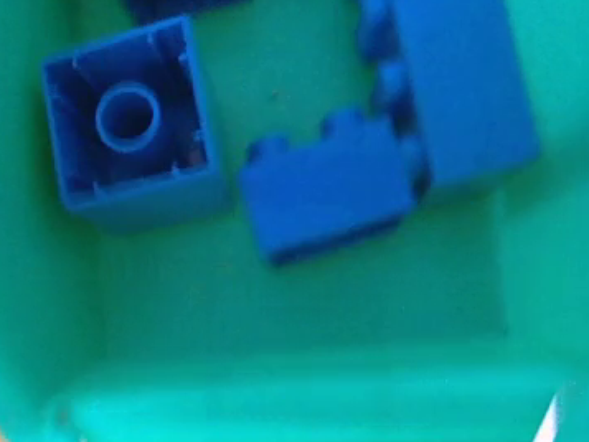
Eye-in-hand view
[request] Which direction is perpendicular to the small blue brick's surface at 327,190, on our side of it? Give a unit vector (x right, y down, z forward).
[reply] (-0.02, -0.11, -0.99)
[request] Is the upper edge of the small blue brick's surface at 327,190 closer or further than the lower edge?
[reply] Further.
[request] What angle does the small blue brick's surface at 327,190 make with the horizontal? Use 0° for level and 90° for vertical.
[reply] 2 deg.
